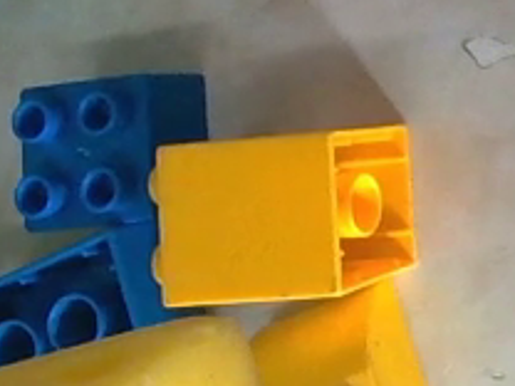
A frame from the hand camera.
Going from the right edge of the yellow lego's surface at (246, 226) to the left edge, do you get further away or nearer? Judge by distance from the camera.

Further away

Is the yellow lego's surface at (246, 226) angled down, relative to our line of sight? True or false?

True

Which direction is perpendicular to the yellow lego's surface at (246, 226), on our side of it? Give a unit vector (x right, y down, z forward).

x=-0.56, y=0.09, z=-0.82

